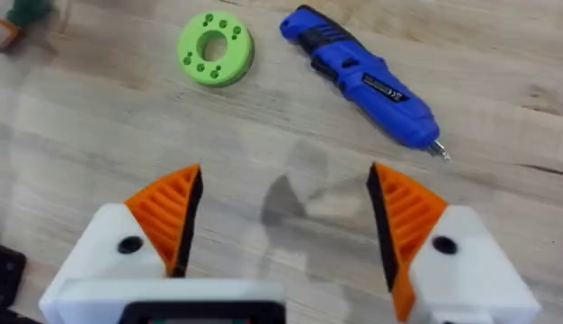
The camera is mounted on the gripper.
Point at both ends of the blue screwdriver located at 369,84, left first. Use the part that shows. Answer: 291,9 and 448,160
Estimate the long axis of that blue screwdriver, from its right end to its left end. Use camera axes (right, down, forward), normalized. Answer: [-0.65, -0.73, 0.19]
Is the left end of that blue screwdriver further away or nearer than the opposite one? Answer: further away
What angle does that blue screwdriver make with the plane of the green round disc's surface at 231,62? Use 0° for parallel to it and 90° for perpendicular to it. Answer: 3°
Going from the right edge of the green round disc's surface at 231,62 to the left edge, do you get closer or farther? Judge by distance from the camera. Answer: farther
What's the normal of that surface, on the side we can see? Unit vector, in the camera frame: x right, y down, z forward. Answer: [-0.15, -0.06, -0.99]
